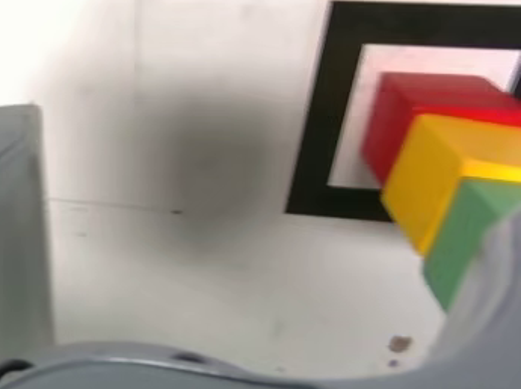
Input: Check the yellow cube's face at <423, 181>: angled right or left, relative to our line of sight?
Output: Left
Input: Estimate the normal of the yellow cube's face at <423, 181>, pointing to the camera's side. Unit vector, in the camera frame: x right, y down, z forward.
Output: [-0.97, -0.07, -0.22]
